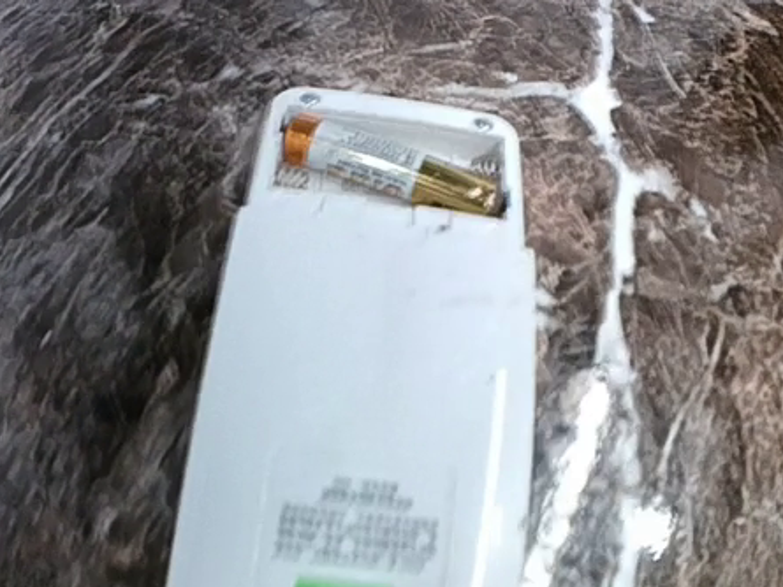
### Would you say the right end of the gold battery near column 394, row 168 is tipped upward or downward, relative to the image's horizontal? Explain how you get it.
Ends: right column 503, row 209; left column 282, row 134
Result: Down.

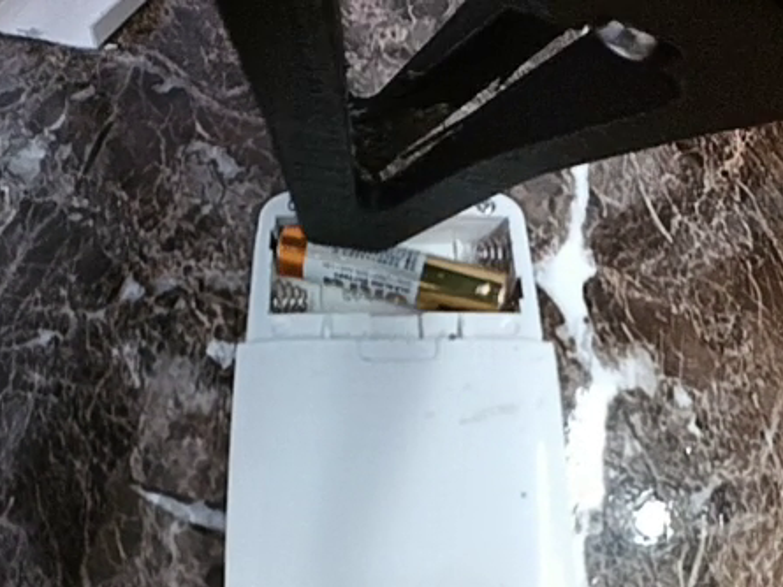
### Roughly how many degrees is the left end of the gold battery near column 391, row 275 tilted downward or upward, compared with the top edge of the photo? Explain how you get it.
Ends: left column 273, row 257; right column 508, row 297
Result: 10° up.

